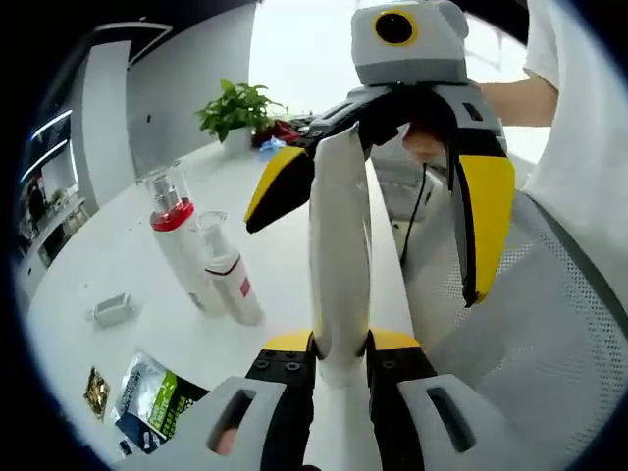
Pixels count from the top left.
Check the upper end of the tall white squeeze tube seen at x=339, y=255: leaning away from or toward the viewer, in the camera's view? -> toward
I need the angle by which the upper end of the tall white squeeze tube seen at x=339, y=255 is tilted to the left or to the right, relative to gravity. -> left by 7 degrees
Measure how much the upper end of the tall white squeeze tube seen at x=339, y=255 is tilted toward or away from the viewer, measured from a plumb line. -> away by 20 degrees
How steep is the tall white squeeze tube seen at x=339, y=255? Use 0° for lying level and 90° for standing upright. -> 69 degrees
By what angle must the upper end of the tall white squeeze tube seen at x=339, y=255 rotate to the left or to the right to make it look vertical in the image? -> turn it right by 2 degrees
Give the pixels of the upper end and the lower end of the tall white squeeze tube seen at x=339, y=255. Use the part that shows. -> x=334, y=124 and x=343, y=386
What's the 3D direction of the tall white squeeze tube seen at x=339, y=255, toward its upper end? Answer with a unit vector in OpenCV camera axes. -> x=-0.07, y=-0.96, z=-0.26
